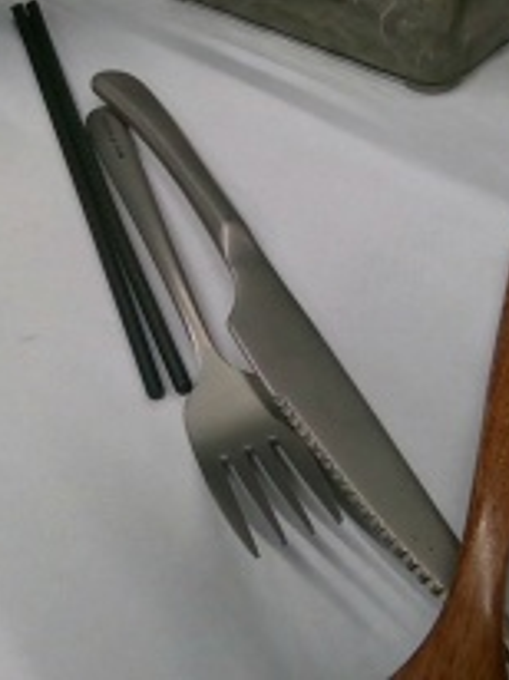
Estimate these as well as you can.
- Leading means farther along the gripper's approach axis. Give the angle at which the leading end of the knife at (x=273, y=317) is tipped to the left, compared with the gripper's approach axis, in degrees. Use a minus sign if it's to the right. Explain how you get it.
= Ends: upper (x=120, y=59); lower (x=437, y=594)
Axis, lower to upper (right, down, forward): [-0.39, -0.71, 0.59]
Fingers: [-0.08, -0.37, 0.93]
Result: 22
